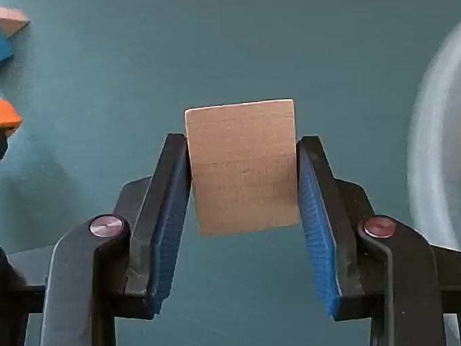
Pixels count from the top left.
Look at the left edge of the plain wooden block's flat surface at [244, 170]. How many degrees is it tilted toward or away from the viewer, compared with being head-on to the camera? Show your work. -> Normal (right, down, forward): [0.03, 0.34, -0.94]
Result: 4 degrees toward the viewer
